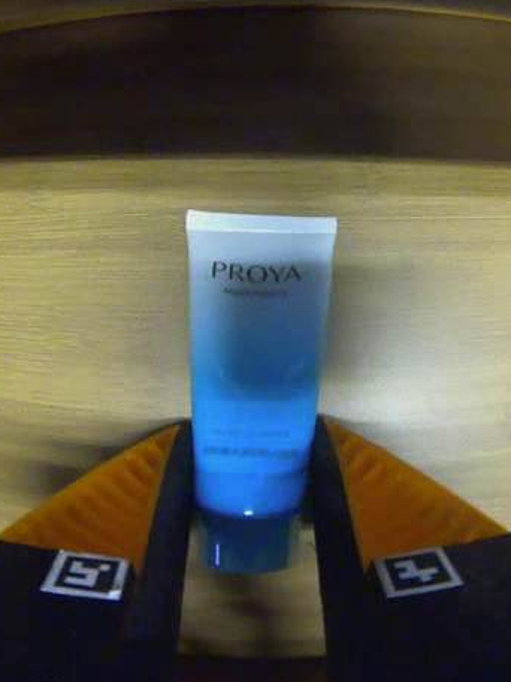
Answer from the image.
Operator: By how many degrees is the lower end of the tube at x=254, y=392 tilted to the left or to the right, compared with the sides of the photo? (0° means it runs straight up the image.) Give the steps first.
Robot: Ends: lower x=248, y=572; upper x=259, y=210
Result: 2° to the left
